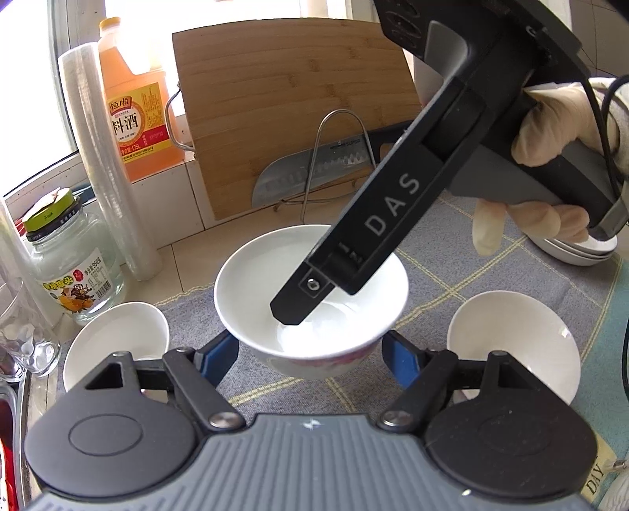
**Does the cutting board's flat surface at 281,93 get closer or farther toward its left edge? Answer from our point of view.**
Closer.

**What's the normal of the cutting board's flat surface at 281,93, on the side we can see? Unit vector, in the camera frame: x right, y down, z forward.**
[0.42, 0.14, -0.90]

